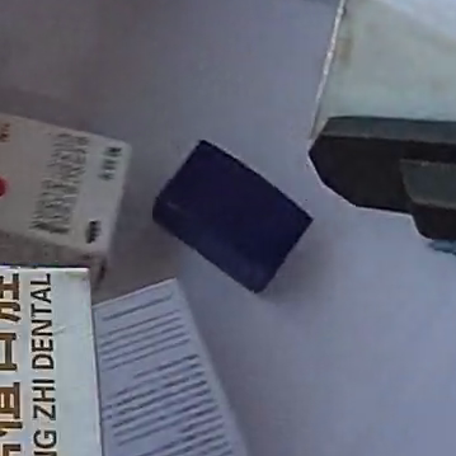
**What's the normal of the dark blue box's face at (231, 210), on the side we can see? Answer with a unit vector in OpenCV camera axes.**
(0.15, -0.19, -0.97)

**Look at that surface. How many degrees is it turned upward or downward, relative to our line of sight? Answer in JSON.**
{"direction": "up", "degrees": 12}

